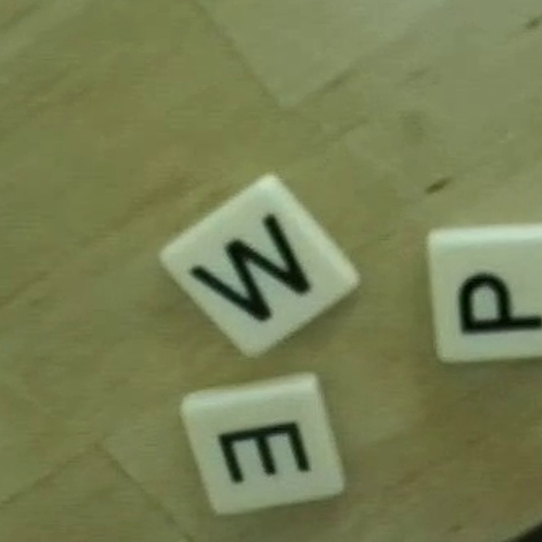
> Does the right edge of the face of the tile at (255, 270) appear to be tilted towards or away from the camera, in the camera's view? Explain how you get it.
Normal (right, down, forward): [-0.18, 0.36, -0.92]
Result: towards
